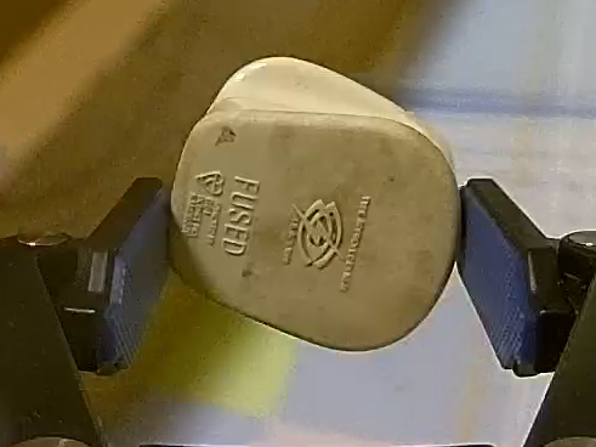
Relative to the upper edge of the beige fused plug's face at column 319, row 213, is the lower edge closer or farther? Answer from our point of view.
farther

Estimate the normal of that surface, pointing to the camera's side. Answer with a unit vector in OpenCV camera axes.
x=-0.12, y=0.26, z=-0.96

